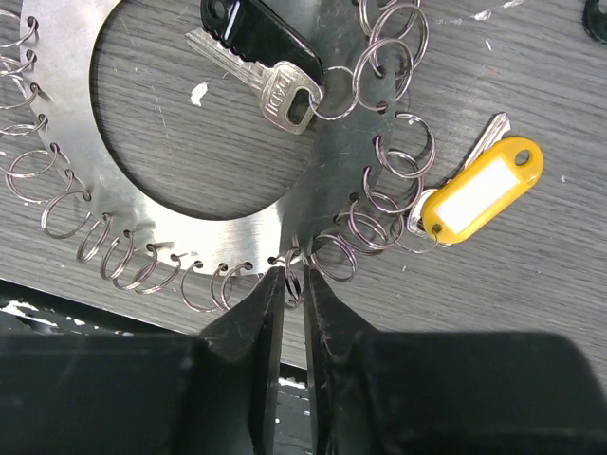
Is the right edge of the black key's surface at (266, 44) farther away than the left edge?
nope
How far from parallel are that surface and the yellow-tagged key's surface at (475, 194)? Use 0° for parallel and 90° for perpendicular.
13°
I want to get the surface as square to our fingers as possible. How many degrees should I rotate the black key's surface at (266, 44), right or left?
turn it right by 11°
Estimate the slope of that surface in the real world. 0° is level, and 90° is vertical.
6°
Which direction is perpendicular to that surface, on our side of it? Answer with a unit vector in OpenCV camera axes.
(-0.17, 0.45, -0.88)
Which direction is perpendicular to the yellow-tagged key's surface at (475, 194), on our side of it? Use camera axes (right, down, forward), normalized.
(-0.08, 0.26, -0.96)
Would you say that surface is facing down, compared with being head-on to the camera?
yep
